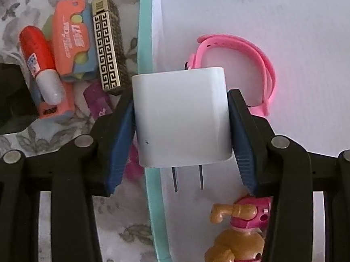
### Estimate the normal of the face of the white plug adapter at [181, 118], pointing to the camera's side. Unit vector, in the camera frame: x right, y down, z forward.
x=-0.09, y=0.26, z=-0.96

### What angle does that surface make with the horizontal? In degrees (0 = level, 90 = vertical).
17°

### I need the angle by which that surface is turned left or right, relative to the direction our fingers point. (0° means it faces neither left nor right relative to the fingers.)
left by 5°

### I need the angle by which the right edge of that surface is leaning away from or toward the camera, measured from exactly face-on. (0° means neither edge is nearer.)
toward the camera by 4°

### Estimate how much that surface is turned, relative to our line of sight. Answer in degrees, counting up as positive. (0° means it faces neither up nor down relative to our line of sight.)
-12

